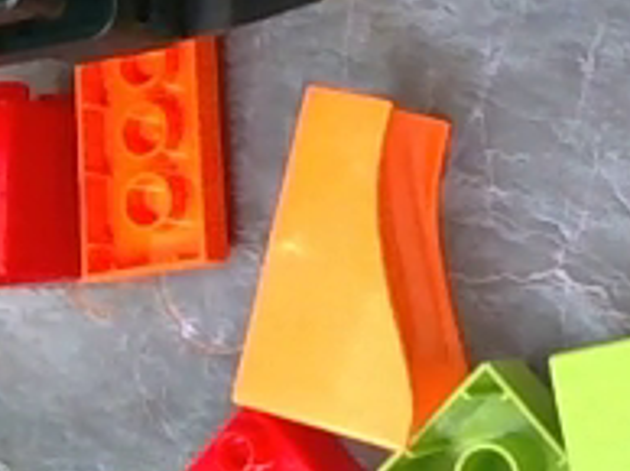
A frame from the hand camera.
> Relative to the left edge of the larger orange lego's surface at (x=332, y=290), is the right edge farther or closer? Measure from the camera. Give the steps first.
Normal (right, down, forward): [-0.47, -0.06, -0.88]
Result: Closer
